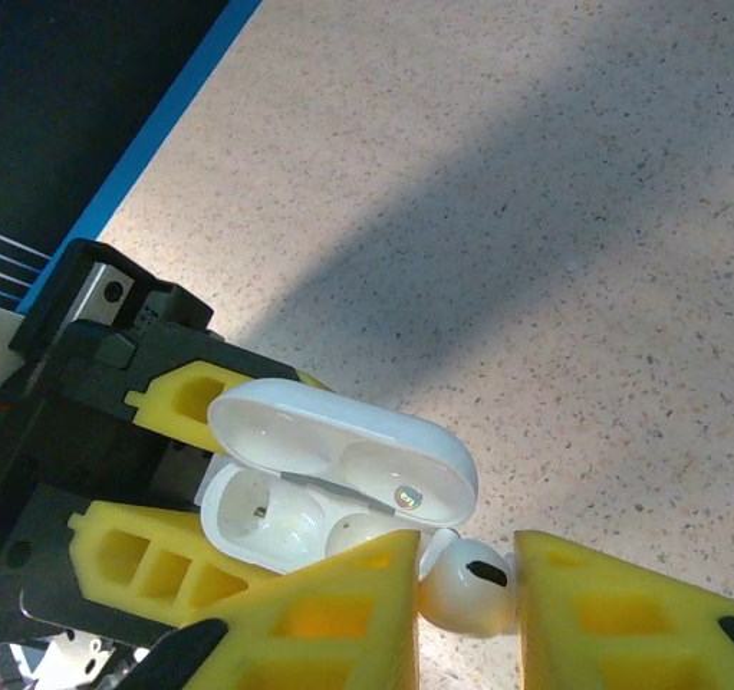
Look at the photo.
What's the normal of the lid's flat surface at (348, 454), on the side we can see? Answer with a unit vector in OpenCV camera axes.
x=-0.38, y=0.52, z=-0.76
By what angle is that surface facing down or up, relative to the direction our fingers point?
down by 7 degrees
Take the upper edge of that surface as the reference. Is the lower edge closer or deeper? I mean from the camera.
deeper
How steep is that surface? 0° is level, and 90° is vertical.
50 degrees
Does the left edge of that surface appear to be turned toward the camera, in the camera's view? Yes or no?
no
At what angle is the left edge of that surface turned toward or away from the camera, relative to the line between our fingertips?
away by 15 degrees
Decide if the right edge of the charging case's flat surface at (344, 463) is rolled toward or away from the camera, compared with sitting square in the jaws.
toward
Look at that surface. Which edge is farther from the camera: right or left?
left
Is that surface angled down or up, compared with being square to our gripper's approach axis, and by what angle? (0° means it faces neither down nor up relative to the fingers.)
down by 5 degrees
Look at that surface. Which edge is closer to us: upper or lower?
upper
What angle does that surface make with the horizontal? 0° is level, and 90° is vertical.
49 degrees
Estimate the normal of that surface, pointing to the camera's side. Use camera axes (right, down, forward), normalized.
x=-0.38, y=0.50, z=-0.78
